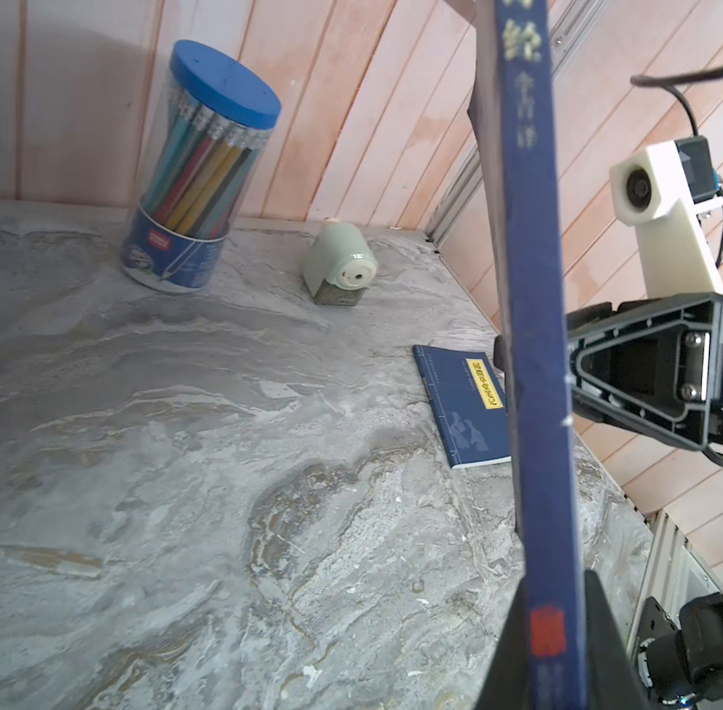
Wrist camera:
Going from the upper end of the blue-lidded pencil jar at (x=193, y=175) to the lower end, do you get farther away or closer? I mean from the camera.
farther away
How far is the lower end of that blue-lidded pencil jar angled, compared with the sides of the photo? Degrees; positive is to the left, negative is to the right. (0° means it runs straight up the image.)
17
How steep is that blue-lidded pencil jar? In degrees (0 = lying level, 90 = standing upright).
89°
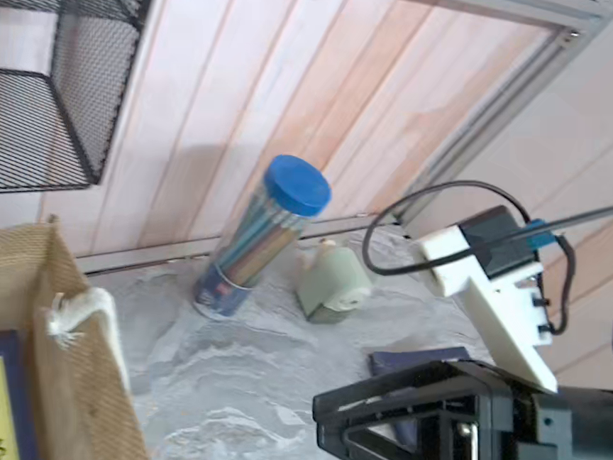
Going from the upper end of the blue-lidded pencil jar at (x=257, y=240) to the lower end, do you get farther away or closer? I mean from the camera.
farther away
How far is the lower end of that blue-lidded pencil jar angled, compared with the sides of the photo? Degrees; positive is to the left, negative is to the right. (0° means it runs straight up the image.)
36
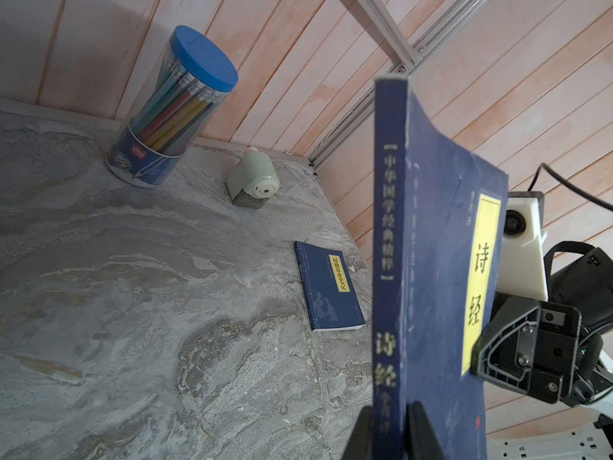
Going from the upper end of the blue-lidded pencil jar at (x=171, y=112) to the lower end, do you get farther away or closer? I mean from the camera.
farther away
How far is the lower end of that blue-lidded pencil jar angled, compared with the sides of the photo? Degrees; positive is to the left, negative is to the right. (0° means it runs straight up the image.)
31
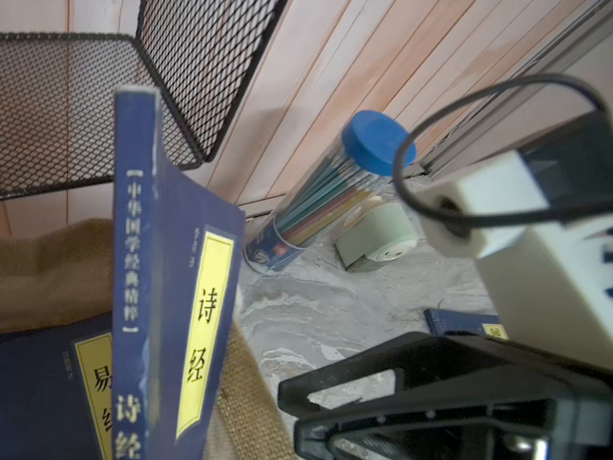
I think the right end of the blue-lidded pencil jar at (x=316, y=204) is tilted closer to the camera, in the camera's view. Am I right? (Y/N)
Y
